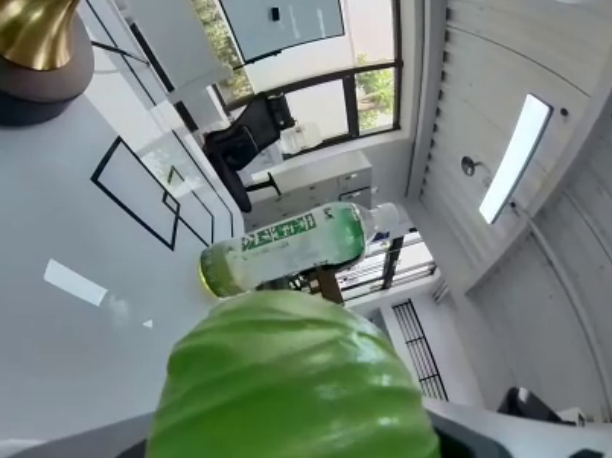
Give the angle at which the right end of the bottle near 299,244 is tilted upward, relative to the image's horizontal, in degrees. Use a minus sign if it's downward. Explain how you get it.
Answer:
Ends: right 399,214; left 202,278
Result: 18
